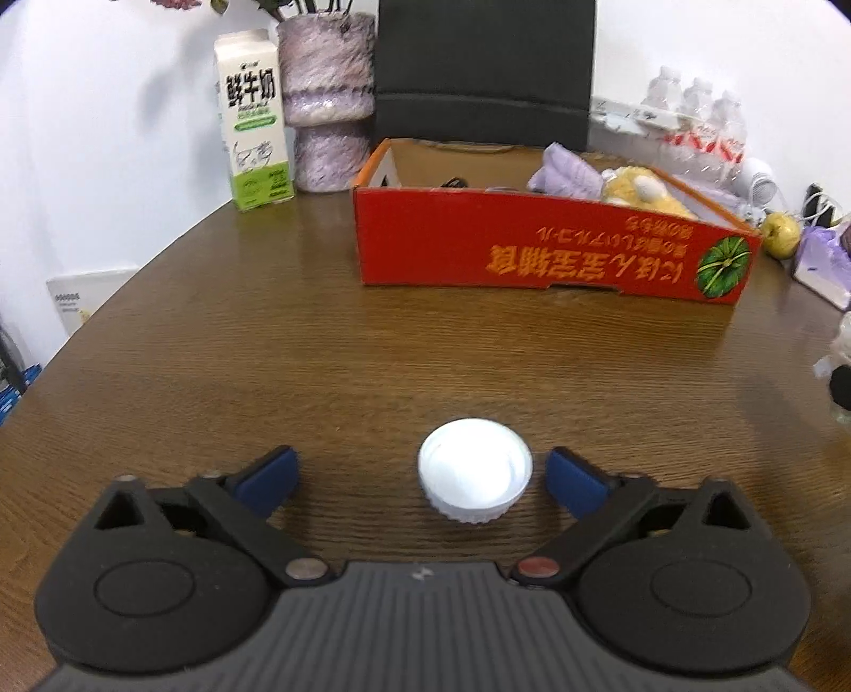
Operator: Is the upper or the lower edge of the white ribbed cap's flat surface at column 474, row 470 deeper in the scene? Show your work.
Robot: Normal (right, down, forward): [0.01, -0.75, -0.66]
Result: Upper.
